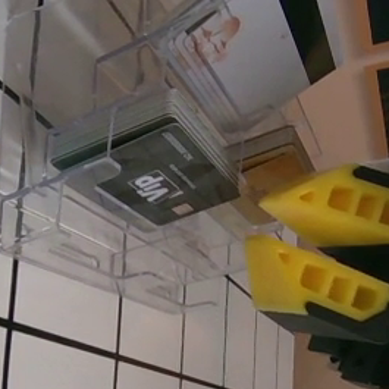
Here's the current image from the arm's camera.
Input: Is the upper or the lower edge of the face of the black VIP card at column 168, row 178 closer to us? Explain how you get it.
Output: Normal (right, down, forward): [0.22, 0.88, -0.43]
Result: Upper
